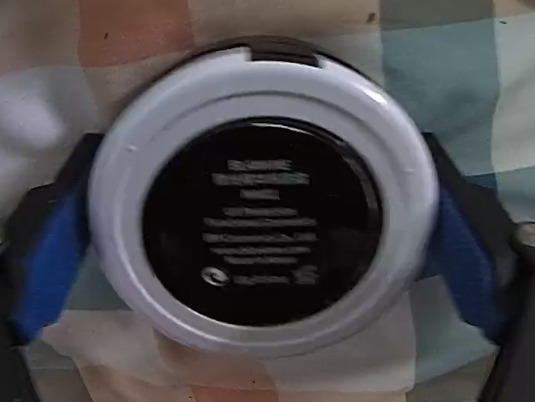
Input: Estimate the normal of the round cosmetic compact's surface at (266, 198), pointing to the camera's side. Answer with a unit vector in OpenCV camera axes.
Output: [0.02, 0.41, -0.91]
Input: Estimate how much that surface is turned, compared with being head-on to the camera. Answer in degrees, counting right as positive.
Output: 1
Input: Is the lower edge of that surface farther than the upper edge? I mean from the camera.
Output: yes
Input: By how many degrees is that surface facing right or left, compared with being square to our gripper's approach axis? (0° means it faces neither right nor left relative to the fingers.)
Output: 1 degree left
